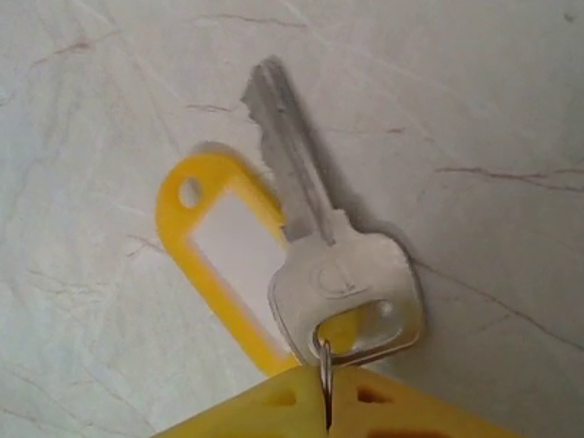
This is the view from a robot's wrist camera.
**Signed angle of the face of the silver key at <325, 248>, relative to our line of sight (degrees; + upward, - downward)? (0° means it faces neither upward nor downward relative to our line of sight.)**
-10

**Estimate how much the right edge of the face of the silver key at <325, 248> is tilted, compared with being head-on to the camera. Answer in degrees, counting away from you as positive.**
-26

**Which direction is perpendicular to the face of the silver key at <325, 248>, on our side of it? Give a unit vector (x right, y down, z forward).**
(-0.48, 0.11, -0.87)

